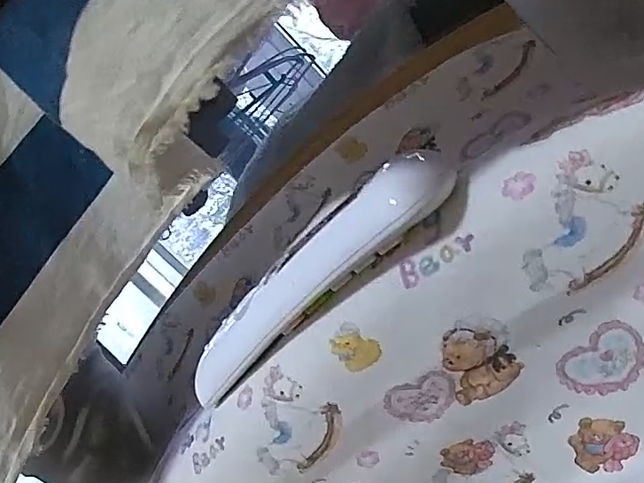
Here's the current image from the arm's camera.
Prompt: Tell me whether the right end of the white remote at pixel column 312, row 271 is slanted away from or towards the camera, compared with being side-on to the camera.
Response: towards

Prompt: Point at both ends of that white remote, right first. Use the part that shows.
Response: column 451, row 164 and column 191, row 397

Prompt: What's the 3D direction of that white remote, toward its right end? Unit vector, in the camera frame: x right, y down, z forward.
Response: [0.64, -0.56, -0.53]

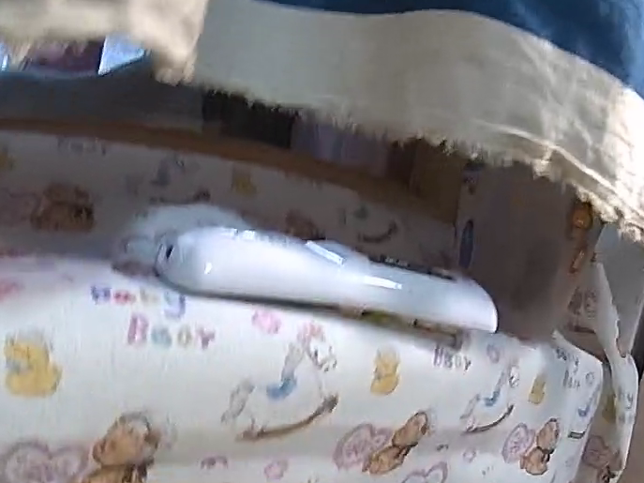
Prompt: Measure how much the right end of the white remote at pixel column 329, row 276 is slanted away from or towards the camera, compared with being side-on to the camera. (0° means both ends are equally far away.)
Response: away by 32°

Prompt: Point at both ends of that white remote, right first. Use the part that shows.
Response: column 499, row 314 and column 155, row 256

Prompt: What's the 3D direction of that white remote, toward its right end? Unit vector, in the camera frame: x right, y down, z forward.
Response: [0.87, 0.15, 0.47]

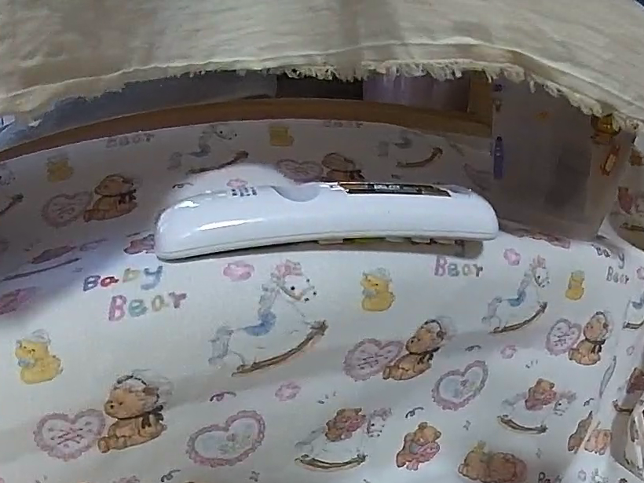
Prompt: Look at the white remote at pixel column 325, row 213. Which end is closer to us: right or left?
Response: left

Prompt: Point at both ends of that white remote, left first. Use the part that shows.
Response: column 153, row 233 and column 498, row 220

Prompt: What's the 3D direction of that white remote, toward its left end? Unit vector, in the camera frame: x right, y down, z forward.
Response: [-0.97, 0.05, -0.23]

